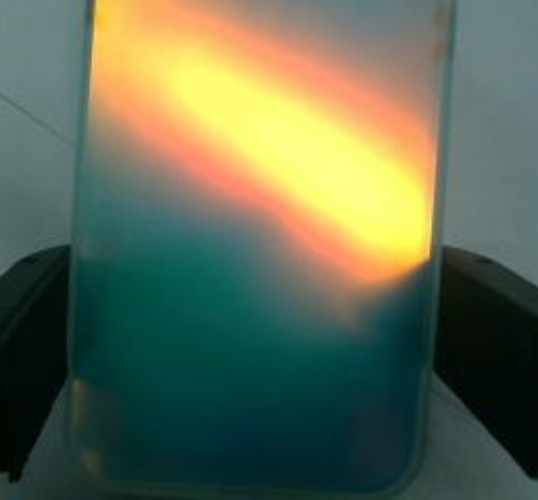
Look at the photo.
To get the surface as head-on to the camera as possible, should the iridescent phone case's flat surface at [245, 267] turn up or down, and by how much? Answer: 0°
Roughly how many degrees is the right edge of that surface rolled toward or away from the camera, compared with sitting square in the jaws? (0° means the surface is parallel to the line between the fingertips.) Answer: Toward by 1°
